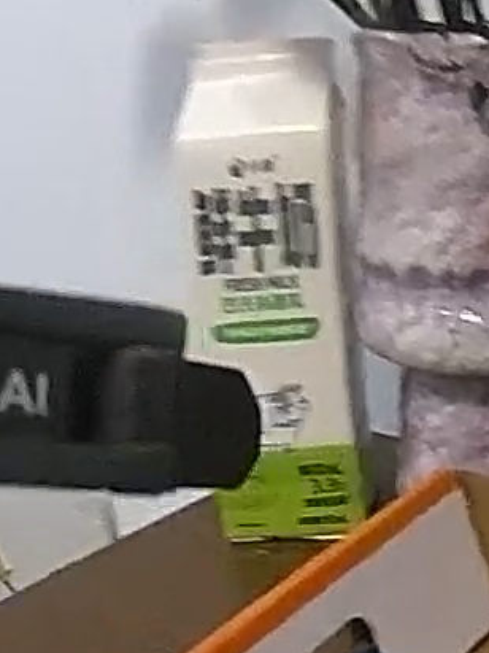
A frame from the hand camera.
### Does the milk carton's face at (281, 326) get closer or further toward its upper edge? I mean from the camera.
Closer.

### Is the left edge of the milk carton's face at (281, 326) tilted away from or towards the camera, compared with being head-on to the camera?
Away from the camera.

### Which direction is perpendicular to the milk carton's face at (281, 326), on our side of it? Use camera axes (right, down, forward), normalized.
[-0.19, 0.29, -0.94]

